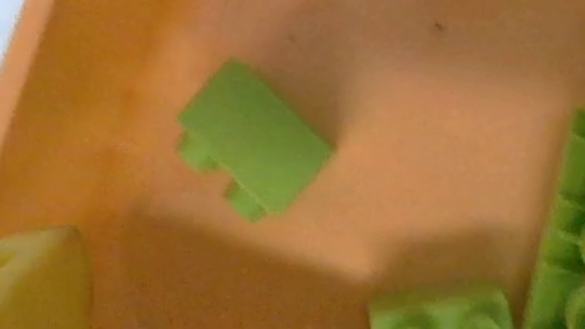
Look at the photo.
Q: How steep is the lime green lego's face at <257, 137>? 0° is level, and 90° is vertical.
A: 2 degrees
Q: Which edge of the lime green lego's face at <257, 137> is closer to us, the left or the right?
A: Right
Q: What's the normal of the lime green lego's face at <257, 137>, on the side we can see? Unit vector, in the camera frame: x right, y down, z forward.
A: x=-0.10, y=-0.01, z=-0.99
